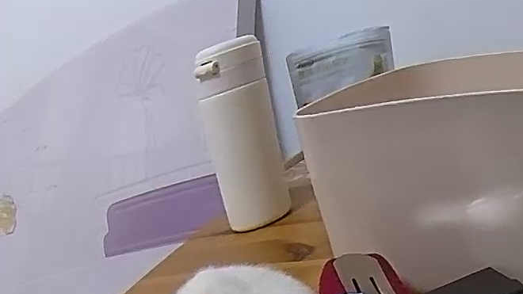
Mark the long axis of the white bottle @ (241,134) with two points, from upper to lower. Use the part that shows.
(227,40) and (261,226)
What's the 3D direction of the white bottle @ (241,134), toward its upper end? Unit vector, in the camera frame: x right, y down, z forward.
[-0.24, -0.95, -0.18]
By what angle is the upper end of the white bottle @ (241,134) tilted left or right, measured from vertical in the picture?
Left by 10°.
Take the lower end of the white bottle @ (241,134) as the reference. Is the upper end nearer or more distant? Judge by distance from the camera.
Nearer.
